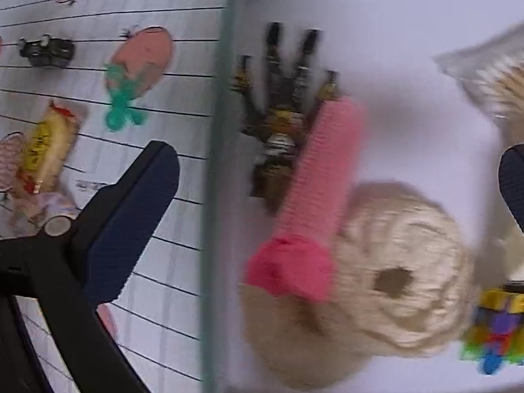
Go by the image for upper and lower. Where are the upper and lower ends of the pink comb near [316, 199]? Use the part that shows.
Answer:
[348, 98] and [283, 298]
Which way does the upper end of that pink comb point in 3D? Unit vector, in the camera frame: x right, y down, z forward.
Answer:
(0.36, -0.86, 0.36)
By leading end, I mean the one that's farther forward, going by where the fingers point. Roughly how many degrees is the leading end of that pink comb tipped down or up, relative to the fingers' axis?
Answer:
25° up
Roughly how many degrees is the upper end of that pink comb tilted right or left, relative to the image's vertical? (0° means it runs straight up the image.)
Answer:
18° right
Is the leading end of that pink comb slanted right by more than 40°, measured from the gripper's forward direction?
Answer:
no
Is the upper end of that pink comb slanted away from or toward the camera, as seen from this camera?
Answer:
away
